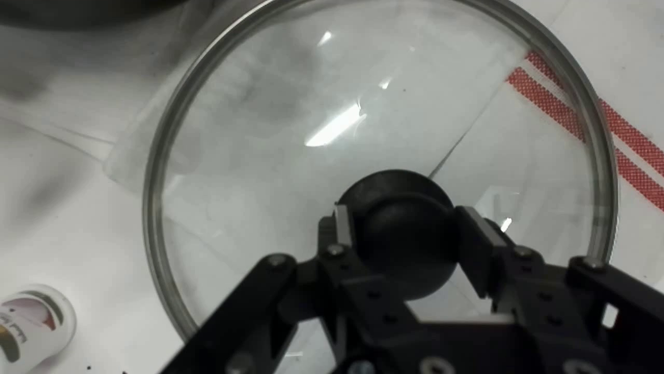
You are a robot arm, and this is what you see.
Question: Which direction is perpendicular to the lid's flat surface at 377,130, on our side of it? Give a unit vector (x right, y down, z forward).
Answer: [0.00, 0.14, -0.99]

